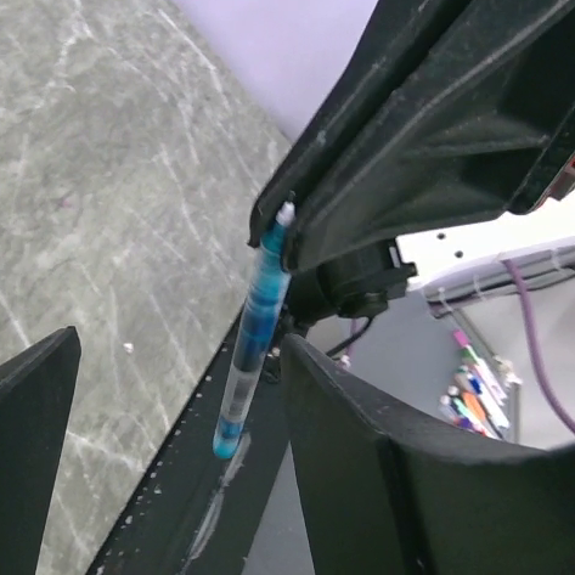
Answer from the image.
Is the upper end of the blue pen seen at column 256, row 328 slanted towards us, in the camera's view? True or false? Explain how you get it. Ends: upper column 287, row 201; lower column 223, row 458
Axis, lower to upper (right, down, forward): (0.20, -0.72, -0.67)
Result: true
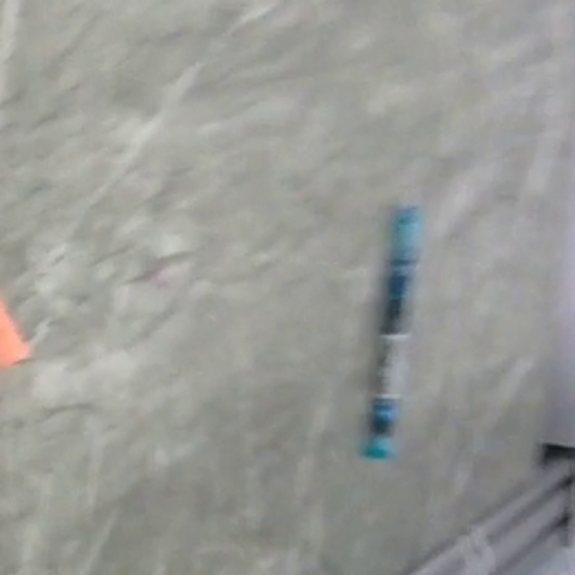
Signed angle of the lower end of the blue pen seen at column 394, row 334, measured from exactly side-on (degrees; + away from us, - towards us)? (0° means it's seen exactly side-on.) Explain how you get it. Ends: lower column 379, row 458; upper column 409, row 206
Axis, upper to lower (right, down, forward): (-0.05, 1.00, 0.03)
Result: 5
